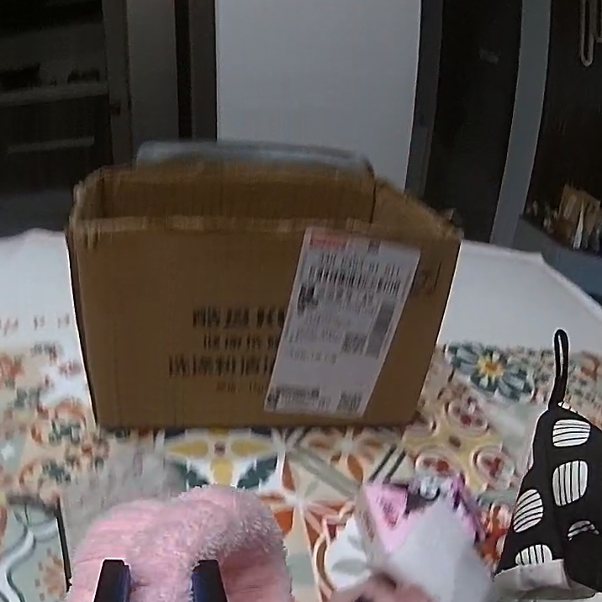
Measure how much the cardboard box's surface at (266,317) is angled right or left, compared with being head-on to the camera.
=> Right by 10 degrees.
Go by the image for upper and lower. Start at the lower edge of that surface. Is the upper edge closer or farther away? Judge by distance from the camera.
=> Closer.
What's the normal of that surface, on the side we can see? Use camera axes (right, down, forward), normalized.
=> [0.21, 0.47, -0.86]
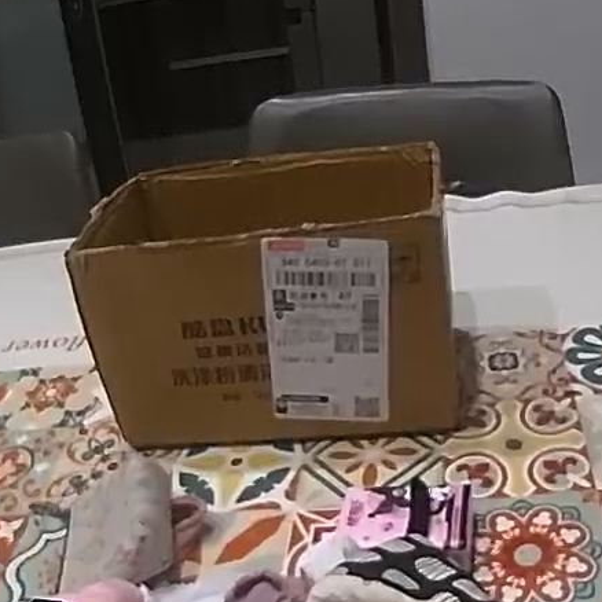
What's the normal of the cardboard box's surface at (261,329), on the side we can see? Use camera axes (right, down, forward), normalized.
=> [-0.14, 0.48, -0.87]
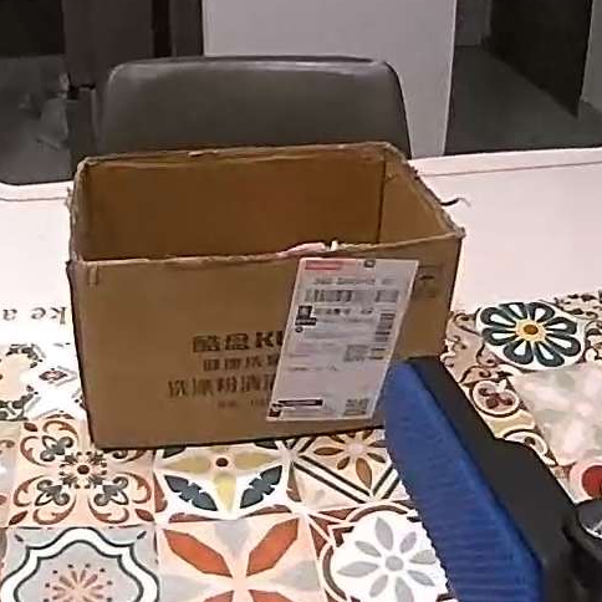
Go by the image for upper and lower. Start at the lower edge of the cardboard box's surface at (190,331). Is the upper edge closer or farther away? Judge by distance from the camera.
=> Closer.
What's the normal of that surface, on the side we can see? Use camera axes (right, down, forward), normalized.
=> [0.20, 0.57, -0.80]
